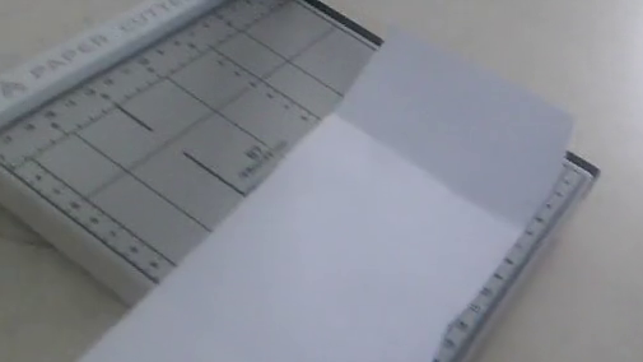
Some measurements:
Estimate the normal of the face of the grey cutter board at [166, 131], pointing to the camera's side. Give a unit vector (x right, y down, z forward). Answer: [0.07, -0.66, -0.75]
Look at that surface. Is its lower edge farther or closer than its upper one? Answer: Closer
